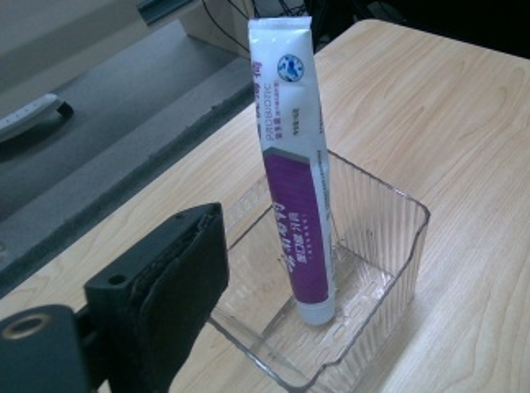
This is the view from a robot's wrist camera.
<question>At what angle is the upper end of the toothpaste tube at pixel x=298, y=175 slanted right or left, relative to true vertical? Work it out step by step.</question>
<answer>Ends: upper x=277, y=18; lower x=318, y=324
Axis, lower to upper (right, down, forward): [-0.16, -0.86, -0.49]
Up: [-0.30, -0.59, -0.75]
Result: 13 degrees right</answer>
